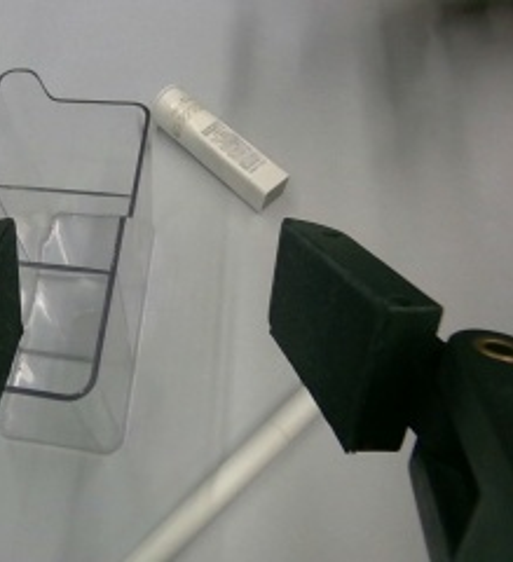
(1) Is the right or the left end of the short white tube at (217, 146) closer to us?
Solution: The right end.
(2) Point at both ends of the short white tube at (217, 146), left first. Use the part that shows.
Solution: (157, 95) and (276, 197)
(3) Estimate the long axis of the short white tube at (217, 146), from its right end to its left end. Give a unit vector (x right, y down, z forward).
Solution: (-0.70, -0.69, 0.15)
